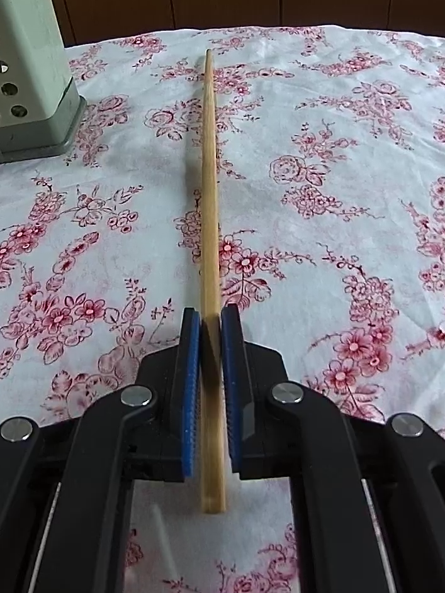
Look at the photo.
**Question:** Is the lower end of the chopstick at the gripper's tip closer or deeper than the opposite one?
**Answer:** Closer

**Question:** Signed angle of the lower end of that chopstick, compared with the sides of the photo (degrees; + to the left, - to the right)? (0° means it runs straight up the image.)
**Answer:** -1

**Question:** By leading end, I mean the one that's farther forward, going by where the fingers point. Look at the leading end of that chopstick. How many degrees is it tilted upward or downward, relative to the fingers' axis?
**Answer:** 35 degrees up

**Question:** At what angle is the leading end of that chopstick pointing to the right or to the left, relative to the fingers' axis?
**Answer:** 1 degree left

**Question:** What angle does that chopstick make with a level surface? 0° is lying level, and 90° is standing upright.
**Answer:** 0 degrees

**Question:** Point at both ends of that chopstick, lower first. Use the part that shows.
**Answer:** <213, 513> and <208, 49>

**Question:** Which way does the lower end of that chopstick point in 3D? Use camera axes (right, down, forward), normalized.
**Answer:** [0.03, 0.87, -0.48]

